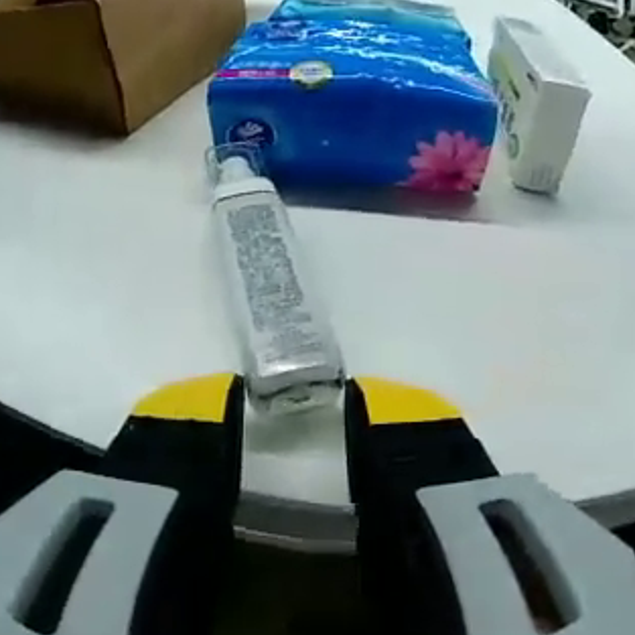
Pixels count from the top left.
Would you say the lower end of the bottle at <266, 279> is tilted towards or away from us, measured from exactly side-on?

Towards

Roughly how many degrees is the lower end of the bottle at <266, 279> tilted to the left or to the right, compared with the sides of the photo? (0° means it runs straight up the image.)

Right by 15°

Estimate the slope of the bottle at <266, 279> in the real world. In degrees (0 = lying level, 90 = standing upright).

2°

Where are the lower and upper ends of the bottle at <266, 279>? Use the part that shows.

<303, 412> and <231, 143>

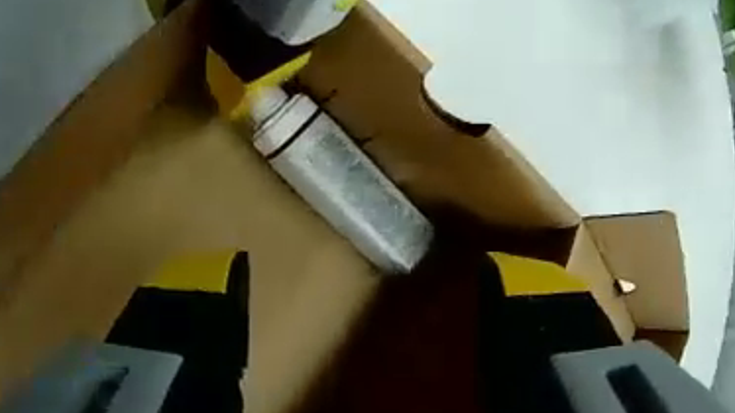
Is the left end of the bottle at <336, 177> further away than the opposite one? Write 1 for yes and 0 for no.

0

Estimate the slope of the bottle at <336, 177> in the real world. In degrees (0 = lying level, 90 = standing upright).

2°

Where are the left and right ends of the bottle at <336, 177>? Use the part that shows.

<254, 93> and <422, 258>

